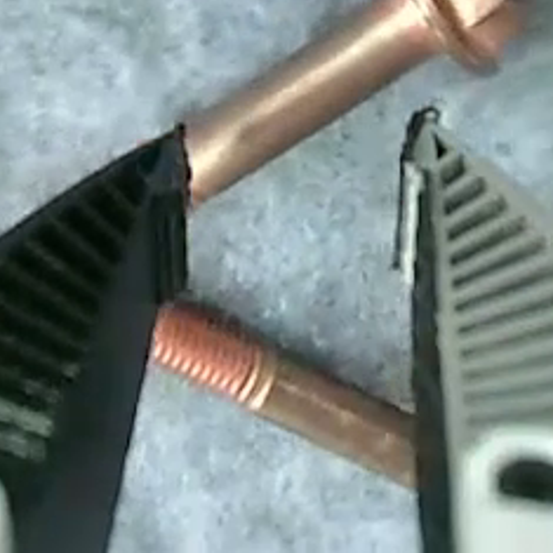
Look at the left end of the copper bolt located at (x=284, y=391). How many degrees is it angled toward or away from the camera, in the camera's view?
Toward by 22°.
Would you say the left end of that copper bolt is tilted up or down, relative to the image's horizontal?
Up.
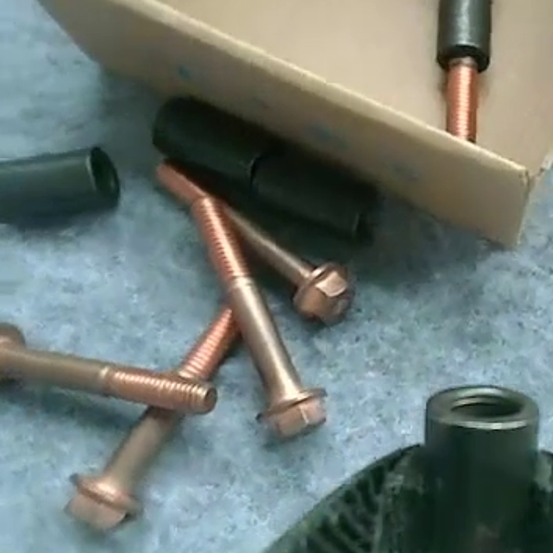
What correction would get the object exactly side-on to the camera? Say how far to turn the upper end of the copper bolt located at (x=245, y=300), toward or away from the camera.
Turn it toward the camera by 24°.
